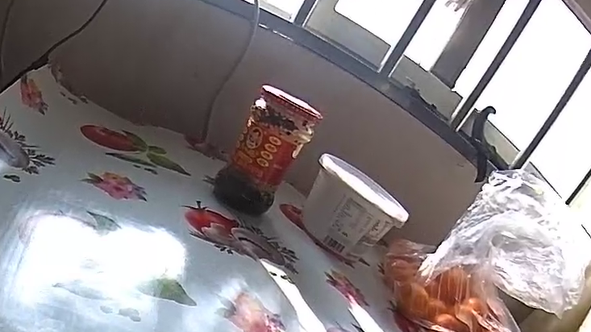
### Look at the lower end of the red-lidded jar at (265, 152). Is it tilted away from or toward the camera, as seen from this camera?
away

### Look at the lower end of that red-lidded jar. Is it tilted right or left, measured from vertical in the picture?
left

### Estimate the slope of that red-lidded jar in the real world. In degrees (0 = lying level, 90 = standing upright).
88 degrees

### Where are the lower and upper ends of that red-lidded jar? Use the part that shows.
(236, 209) and (295, 96)

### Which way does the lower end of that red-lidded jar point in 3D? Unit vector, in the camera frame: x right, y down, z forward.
(-0.49, 0.85, 0.20)

